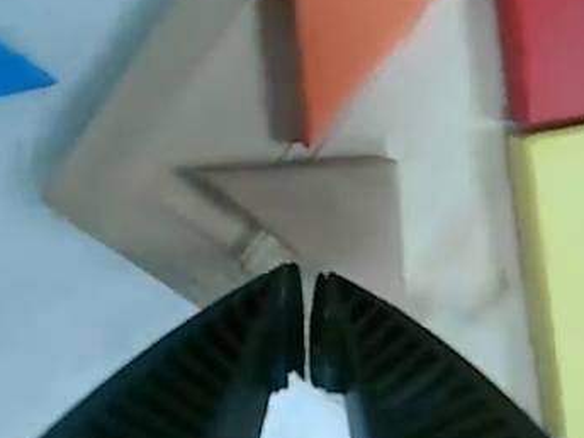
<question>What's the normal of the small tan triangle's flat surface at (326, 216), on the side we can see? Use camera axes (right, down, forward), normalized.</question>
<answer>(0.03, 0.15, -0.99)</answer>
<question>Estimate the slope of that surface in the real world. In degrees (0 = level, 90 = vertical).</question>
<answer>2°</answer>
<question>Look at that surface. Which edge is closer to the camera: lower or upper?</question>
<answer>upper</answer>
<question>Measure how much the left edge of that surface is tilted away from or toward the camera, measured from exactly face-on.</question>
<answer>toward by 5°</answer>
